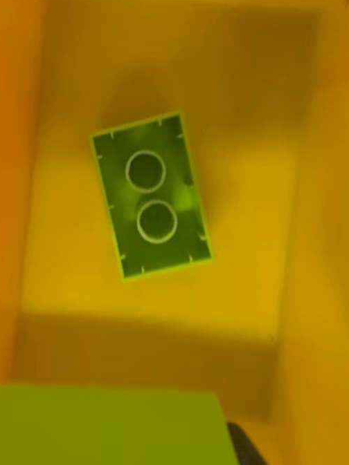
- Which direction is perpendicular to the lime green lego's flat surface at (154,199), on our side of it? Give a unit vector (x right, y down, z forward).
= (0.07, 0.16, -0.99)
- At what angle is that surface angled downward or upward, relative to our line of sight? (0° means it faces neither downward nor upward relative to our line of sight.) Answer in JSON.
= {"direction": "down", "degrees": 5}
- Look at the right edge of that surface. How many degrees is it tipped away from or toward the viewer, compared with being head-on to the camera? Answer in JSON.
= {"direction": "away", "degrees": 2}
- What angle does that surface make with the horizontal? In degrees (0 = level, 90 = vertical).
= 1 degree
